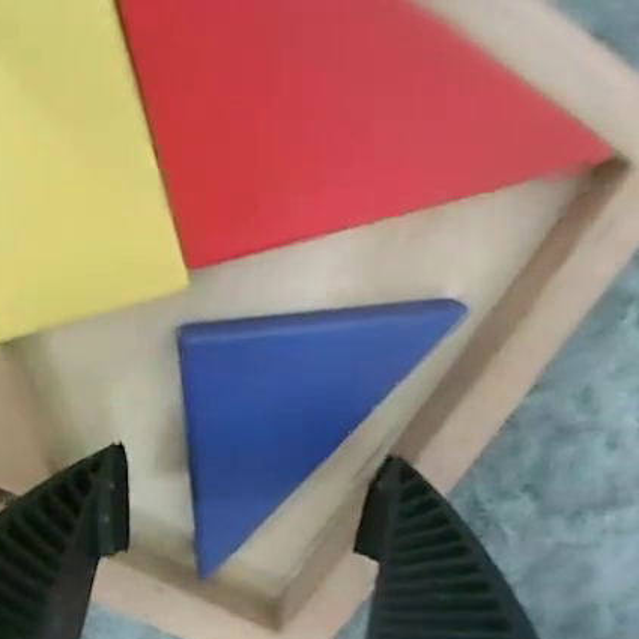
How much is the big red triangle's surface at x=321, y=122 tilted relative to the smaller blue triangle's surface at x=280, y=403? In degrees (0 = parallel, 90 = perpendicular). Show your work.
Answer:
Normal (right, down, forward): (0.27, 0.26, -0.93)
Other normal: (0.29, 0.34, -0.90)
Result: 5°
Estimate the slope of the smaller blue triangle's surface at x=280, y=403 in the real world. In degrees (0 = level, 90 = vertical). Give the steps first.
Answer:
Normal (right, down, forward): (0.29, 0.34, -0.90)
Up: (0.24, 0.25, -0.94)
Result: 6°
